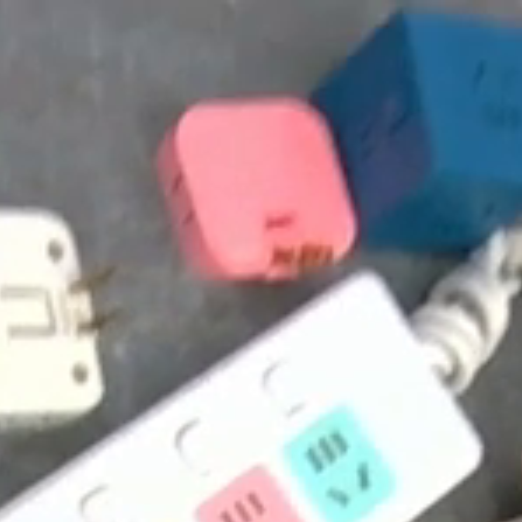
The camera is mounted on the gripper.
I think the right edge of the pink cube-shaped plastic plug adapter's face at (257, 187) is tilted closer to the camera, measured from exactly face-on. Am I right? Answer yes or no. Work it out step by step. Normal (right, down, forward): x=0.51, y=-0.39, z=-0.77
Result: No
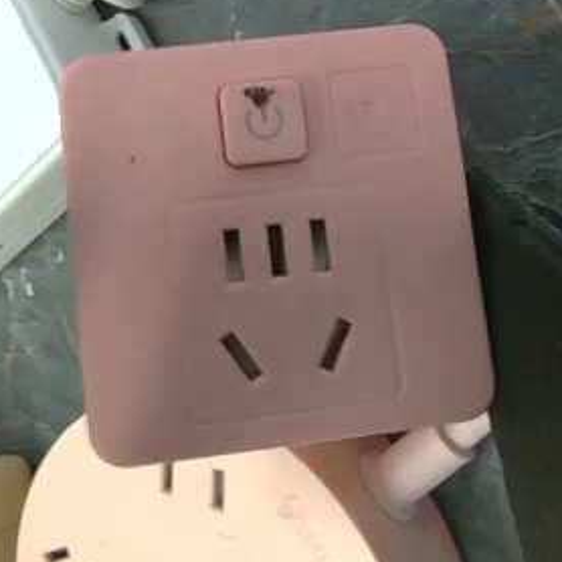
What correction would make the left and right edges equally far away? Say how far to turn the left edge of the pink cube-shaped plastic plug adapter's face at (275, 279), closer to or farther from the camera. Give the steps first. Normal (right, down, forward): x=0.13, y=0.12, z=-0.98
Result: Turn it 7° farther from the camera
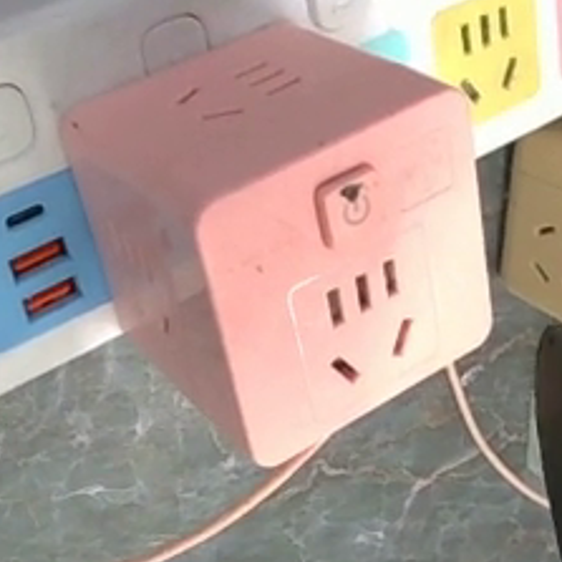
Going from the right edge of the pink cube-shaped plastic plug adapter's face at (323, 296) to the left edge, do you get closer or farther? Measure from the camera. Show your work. Normal (right, down, forward): x=0.53, y=0.38, z=-0.76
Result: Closer
